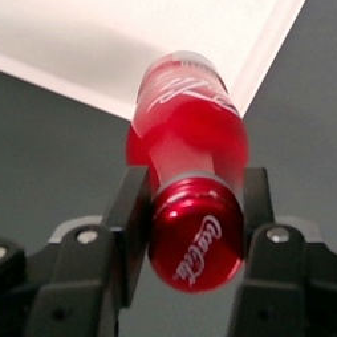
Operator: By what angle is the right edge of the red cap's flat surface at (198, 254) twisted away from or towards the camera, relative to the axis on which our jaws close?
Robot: 0 degrees
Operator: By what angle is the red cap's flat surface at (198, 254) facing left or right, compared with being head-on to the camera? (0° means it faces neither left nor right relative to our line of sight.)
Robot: 4 degrees left
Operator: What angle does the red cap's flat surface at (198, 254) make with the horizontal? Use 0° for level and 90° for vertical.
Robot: 14 degrees
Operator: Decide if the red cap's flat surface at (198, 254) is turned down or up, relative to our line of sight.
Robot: Down
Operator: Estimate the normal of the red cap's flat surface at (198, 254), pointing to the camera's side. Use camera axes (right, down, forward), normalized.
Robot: x=-0.11, y=0.36, z=-0.93
